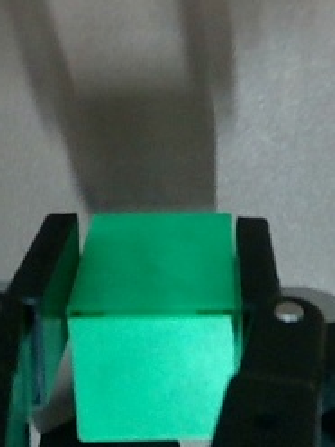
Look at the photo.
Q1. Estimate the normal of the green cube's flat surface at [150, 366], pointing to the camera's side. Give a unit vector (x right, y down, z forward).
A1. x=-0.09, y=0.47, z=-0.88

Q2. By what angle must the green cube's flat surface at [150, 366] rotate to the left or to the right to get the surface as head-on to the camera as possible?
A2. Turn it 8 deg right

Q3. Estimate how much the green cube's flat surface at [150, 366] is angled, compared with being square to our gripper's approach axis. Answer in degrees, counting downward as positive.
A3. 7

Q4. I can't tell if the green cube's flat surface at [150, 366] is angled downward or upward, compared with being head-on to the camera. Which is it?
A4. Down

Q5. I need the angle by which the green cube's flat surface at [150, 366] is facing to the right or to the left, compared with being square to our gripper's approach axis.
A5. 3 deg left

